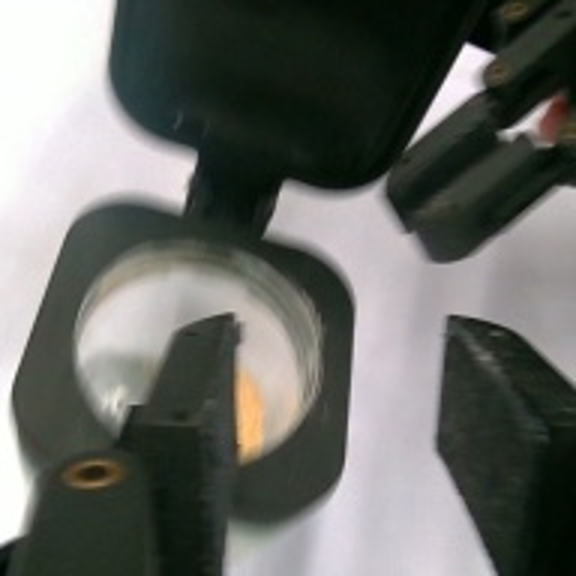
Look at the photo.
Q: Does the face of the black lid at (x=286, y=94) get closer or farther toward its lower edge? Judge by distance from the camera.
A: farther
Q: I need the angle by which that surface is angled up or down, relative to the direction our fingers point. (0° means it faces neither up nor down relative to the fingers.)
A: down by 34°
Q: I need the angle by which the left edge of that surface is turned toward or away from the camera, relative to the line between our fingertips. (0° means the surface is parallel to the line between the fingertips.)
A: away from the camera by 7°
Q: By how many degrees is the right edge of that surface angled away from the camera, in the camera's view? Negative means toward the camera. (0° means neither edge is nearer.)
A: -7
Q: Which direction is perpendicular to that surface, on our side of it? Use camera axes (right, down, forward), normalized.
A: x=-0.10, y=0.70, z=-0.71
